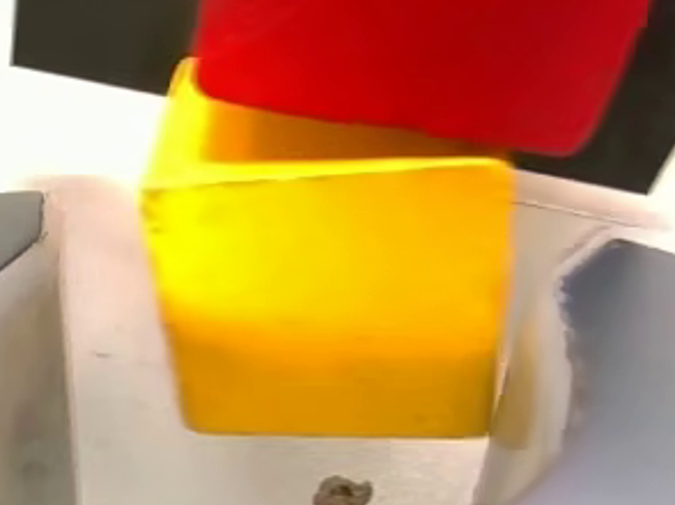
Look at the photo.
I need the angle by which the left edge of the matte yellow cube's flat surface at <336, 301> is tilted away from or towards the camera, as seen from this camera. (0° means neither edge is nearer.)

0 degrees

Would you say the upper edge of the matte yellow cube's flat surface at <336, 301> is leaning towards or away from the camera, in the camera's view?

Towards the camera

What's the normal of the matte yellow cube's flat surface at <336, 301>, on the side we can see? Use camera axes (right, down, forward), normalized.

x=0.01, y=0.50, z=-0.86

